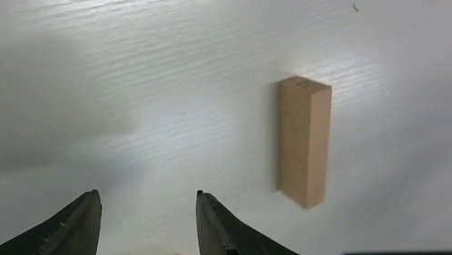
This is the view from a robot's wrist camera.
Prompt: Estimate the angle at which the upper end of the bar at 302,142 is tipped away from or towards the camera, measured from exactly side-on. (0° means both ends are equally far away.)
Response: Towards by 30 degrees.

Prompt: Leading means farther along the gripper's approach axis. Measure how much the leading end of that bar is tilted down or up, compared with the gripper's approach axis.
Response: Up by 69 degrees.

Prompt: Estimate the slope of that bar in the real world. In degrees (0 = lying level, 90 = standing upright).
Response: 2 degrees.

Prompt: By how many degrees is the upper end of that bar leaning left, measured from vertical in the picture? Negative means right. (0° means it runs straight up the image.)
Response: -1

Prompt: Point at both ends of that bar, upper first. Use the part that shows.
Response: 303,75 and 300,208

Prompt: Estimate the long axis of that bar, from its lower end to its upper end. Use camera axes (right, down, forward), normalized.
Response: (-0.09, -0.90, -0.43)

